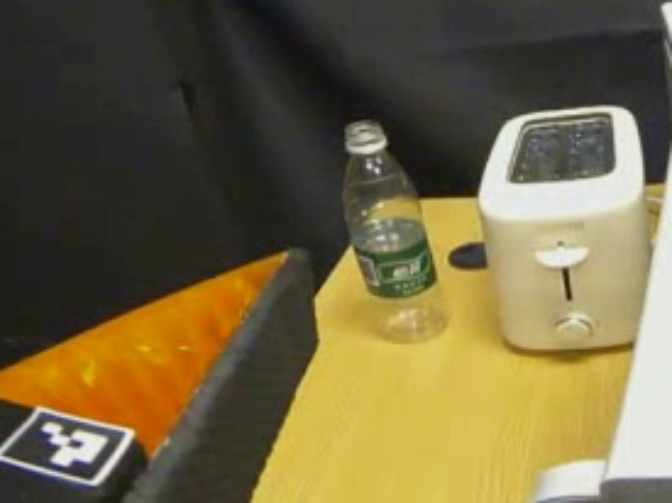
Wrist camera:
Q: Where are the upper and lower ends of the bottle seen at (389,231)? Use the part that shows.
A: (358,121) and (425,340)
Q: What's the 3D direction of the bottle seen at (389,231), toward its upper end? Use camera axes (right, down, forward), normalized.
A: (-0.24, -0.88, -0.41)
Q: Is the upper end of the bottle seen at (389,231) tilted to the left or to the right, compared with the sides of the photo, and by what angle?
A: left by 17°
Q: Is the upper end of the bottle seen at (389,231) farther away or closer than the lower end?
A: closer
